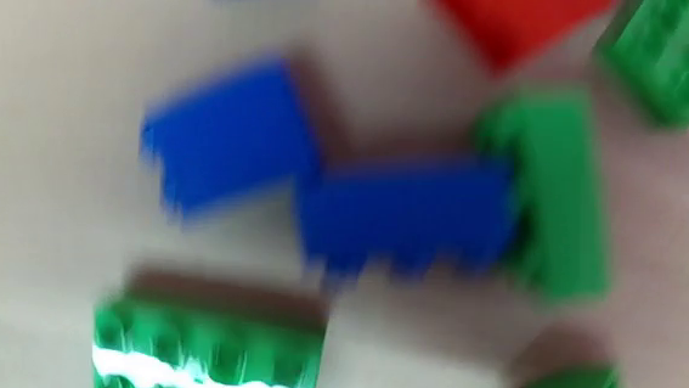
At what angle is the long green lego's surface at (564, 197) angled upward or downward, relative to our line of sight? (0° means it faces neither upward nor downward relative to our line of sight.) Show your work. Normal (right, down, forward): (-0.01, 0.02, -1.00)
Result: 1 deg downward.
